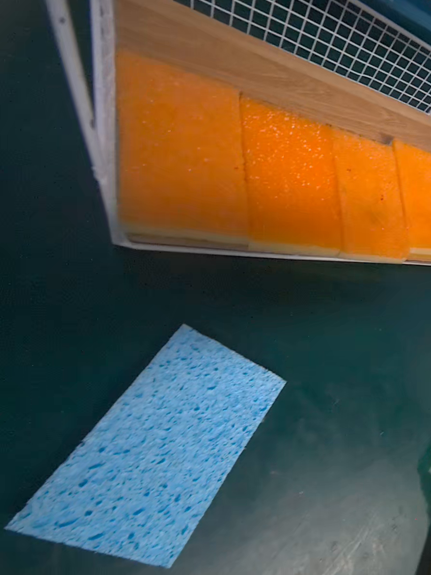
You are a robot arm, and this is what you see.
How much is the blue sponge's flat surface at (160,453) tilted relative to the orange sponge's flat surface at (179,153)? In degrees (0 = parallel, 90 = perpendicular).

0 deg

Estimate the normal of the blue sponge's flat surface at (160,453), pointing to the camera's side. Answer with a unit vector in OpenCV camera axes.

(0.06, -0.28, -0.96)

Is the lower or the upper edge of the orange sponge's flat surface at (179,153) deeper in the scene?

upper

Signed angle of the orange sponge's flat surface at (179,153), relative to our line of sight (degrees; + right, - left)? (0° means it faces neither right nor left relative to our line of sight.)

5

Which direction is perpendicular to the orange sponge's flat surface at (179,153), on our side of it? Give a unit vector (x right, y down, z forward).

(0.07, -0.28, -0.96)

